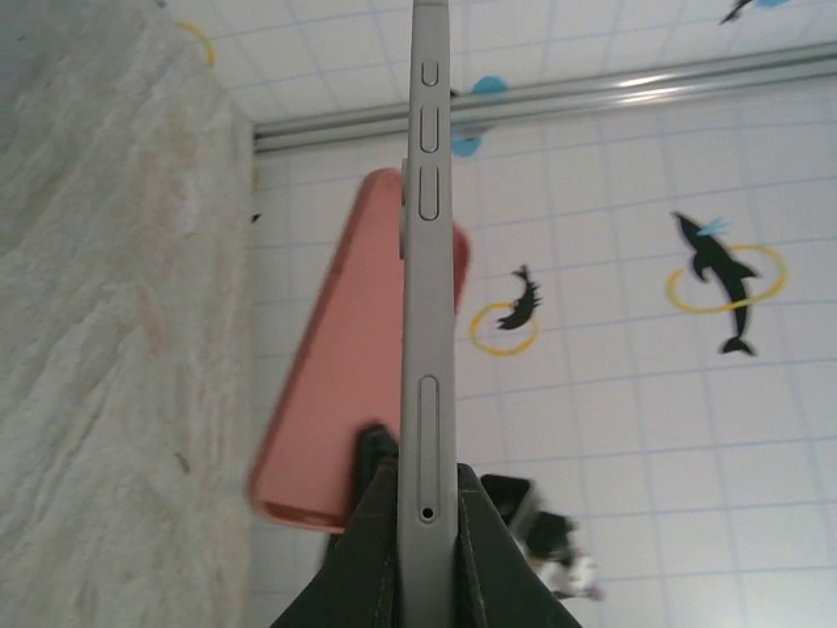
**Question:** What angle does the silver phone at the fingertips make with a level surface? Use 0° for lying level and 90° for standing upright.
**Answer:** 3 degrees

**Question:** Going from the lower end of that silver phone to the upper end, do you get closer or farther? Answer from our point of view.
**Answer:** farther

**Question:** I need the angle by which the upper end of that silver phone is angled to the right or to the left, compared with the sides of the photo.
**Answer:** 0 degrees

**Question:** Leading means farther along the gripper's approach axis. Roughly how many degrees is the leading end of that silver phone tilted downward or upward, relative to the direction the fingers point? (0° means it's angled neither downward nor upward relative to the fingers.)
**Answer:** up by 40 degrees

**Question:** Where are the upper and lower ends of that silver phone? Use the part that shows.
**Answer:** 427,0 and 429,627

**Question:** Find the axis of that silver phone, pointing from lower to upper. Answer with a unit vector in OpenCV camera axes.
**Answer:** (0.00, -0.92, 0.38)

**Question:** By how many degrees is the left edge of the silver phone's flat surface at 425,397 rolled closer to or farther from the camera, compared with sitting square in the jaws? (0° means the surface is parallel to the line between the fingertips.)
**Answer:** closer by 6 degrees

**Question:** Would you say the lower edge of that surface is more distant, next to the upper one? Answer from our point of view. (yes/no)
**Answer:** no

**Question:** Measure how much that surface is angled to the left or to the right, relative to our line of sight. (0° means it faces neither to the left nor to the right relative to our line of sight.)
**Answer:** right by 6 degrees

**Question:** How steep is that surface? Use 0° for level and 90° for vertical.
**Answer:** 77 degrees

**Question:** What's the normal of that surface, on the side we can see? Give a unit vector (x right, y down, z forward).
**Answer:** (0.10, -0.38, -0.92)

